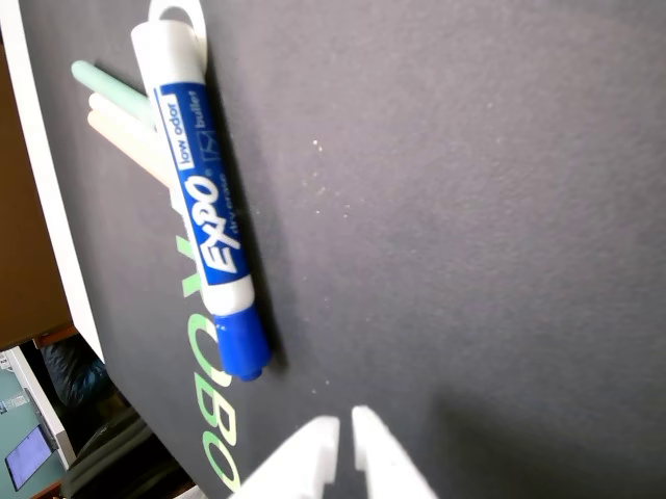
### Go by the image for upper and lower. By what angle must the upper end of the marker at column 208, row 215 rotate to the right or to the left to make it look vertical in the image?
turn it 14° to the right

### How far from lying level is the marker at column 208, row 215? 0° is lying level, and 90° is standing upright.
0°

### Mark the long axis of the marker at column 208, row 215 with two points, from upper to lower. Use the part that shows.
column 158, row 20 and column 251, row 380

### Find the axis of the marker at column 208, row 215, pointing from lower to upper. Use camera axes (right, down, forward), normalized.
[-0.17, -0.96, -0.22]

